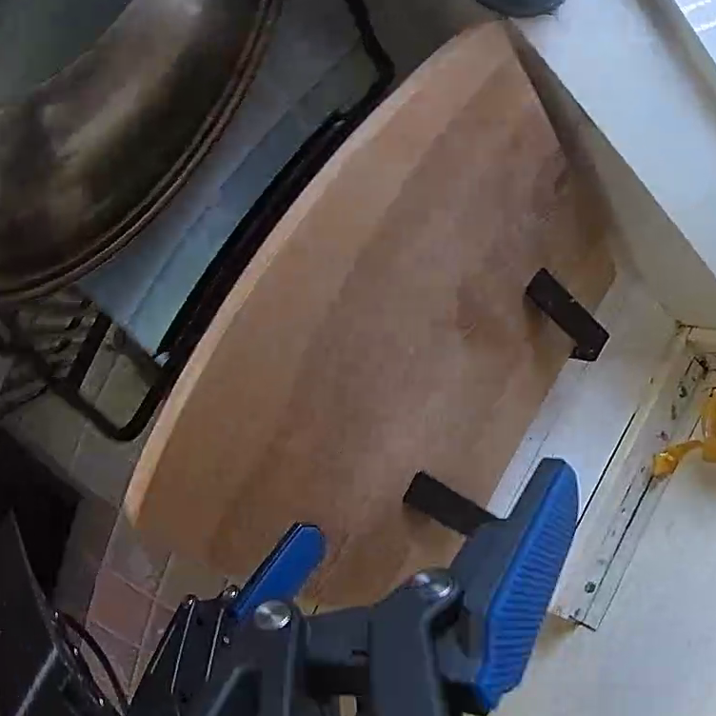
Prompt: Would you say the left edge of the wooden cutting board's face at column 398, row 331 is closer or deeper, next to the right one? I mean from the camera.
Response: Closer.

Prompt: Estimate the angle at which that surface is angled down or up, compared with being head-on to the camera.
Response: Down by 18 deg.

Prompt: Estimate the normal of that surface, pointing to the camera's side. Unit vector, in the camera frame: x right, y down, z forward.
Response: (0.51, 0.29, -0.81)

